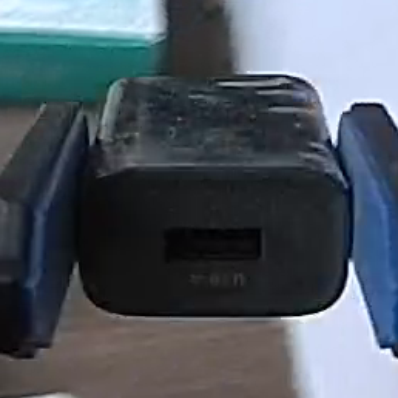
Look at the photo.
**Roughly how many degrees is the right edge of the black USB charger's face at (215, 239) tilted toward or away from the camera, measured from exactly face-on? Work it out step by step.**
Normal (right, down, forward): x=-0.02, y=0.46, z=-0.89
Result: 0 degrees

